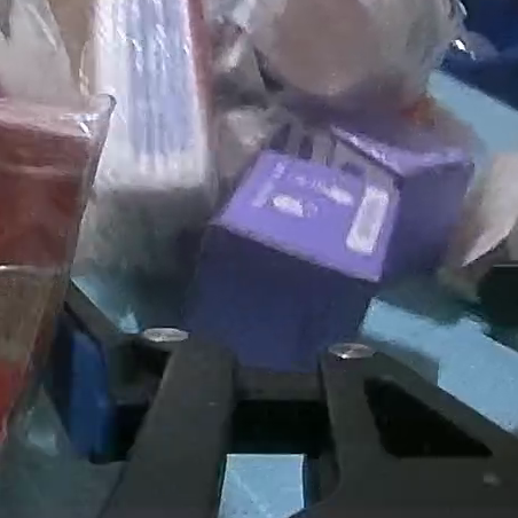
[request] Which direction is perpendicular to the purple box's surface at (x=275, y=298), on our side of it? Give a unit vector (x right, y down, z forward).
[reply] [-0.19, 0.34, -0.92]
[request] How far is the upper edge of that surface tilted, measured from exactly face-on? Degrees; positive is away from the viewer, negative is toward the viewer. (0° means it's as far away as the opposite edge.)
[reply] -23
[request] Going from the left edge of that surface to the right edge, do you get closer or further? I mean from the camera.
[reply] closer
